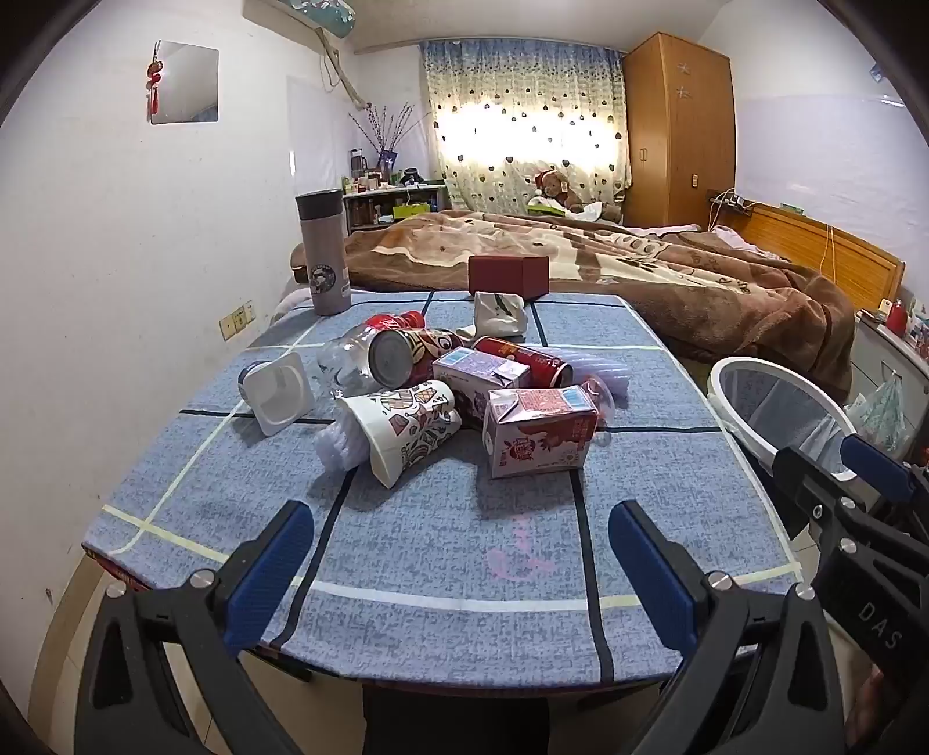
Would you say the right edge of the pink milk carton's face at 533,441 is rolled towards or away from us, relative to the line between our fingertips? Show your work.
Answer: Normal (right, down, forward): x=0.20, y=0.50, z=-0.84
Line between the fingertips: x=1.00, y=0.01, z=0.03
Result: Away from us.
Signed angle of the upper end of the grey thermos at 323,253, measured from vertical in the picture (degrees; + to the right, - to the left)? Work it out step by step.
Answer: Ends: upper 319,191; lower 331,315
Result: -6
